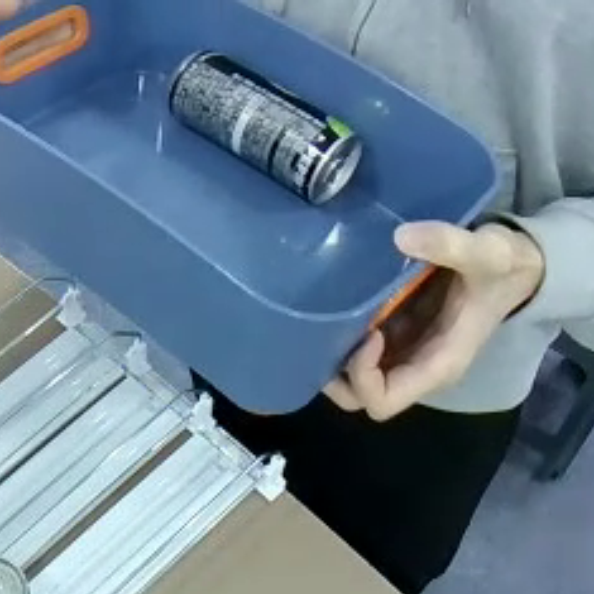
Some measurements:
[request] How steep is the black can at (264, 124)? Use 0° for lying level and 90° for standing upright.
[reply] 1 degree.
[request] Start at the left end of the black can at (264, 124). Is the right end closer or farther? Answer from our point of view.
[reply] Closer.
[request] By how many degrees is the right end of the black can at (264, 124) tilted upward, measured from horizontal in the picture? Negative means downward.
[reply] -31
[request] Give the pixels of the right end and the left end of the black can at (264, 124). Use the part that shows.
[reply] (351, 178) and (175, 74)
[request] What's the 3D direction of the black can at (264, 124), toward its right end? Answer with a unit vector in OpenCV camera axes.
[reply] x=0.79, y=0.56, z=-0.24
